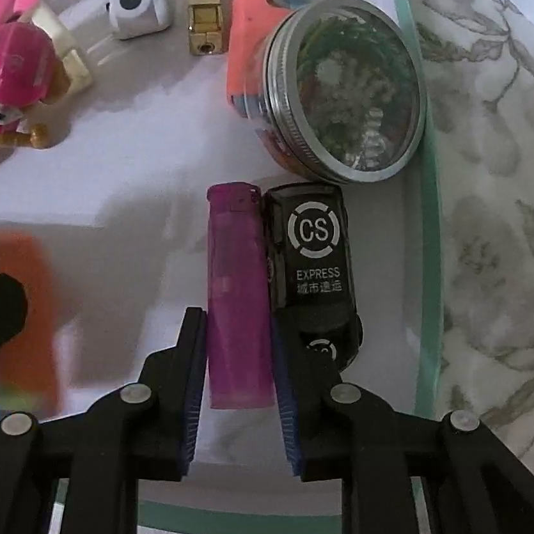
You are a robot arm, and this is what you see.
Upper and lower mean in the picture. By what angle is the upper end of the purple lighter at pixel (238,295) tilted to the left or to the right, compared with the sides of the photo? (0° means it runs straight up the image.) left by 2 deg
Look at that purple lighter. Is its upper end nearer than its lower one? no
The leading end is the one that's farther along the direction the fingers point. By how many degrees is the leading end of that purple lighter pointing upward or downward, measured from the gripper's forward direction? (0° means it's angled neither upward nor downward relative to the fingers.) up by 45 deg
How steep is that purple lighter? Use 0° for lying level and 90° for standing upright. 15 deg
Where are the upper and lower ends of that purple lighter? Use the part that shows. (234,182) and (241,408)
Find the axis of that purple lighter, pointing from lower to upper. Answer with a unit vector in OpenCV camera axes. x=-0.06, y=-0.92, z=0.39
